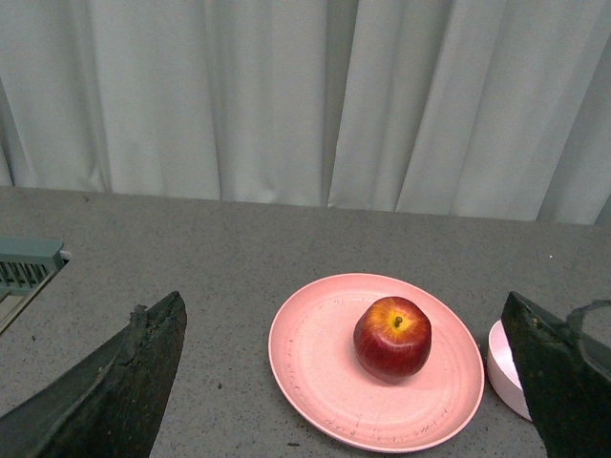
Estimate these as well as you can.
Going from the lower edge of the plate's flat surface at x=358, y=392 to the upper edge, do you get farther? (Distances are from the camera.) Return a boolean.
True
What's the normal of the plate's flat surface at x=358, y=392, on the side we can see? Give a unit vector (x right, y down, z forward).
x=0.05, y=-0.82, z=-0.57
